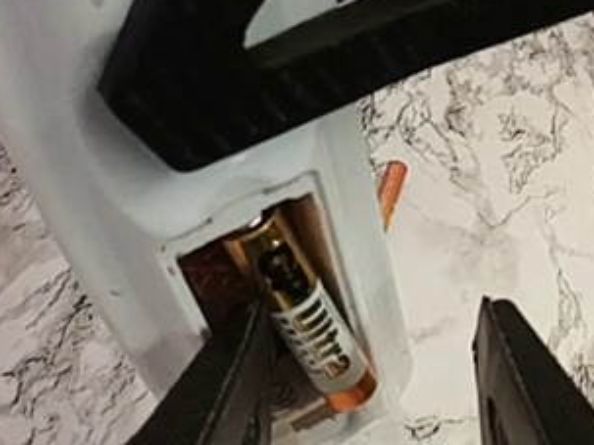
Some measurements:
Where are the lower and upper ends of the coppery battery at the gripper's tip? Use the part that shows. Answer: column 359, row 405 and column 253, row 219
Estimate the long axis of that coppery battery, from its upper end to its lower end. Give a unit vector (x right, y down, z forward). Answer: x=0.35, y=0.73, z=0.59
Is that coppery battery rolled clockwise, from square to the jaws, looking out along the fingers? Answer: no
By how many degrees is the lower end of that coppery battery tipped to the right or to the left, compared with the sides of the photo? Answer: 29 degrees to the right
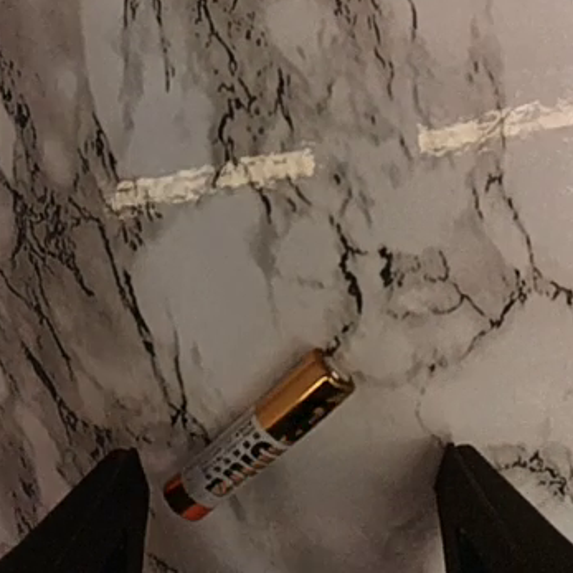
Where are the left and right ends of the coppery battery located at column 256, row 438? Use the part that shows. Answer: column 172, row 508 and column 338, row 365
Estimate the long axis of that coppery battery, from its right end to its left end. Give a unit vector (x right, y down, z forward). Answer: x=-0.67, y=0.69, z=0.28
